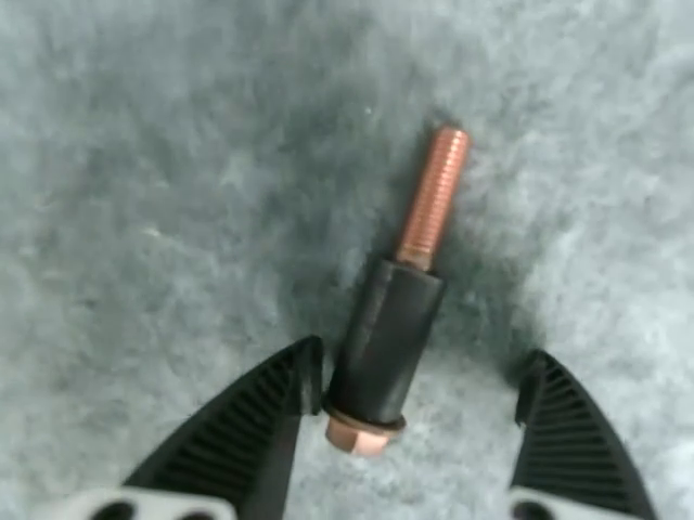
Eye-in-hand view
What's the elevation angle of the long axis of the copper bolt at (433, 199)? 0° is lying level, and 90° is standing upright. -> 0°
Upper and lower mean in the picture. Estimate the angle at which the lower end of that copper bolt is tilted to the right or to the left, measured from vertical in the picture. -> left by 18°
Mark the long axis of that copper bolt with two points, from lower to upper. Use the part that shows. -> (412, 267) and (456, 128)
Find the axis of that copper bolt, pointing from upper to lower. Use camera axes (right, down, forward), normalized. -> [-0.29, 0.95, 0.15]
